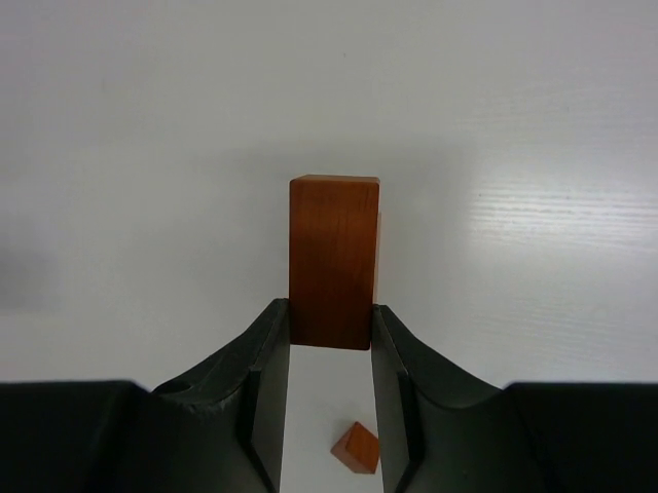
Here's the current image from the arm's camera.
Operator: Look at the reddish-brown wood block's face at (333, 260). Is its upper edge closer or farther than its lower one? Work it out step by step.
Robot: Normal (right, down, forward): x=-0.13, y=0.22, z=-0.97
Result: Closer
